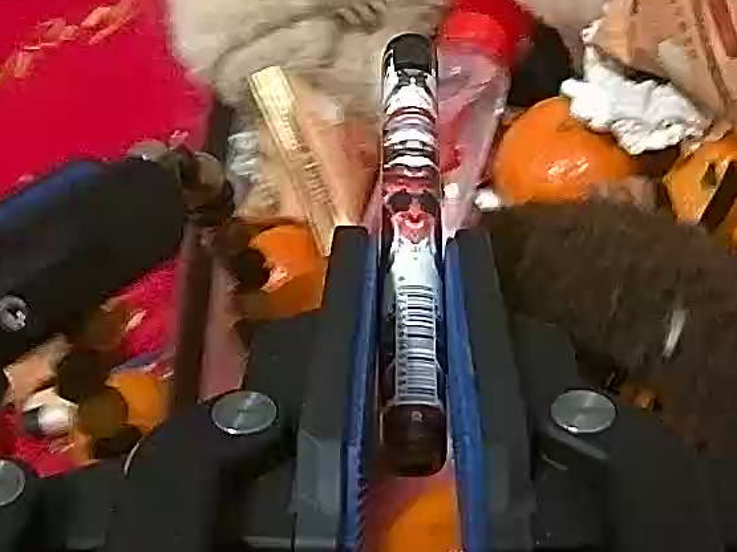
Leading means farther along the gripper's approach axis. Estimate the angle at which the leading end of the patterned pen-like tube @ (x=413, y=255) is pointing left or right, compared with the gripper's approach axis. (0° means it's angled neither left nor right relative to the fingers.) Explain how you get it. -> Ends: upper (x=407, y=33); lower (x=419, y=475)
Axis, lower to upper (right, down, forward): x=0.01, y=-0.83, z=0.55
Fingers: x=0.04, y=-0.51, z=0.86
Result: 1 deg left
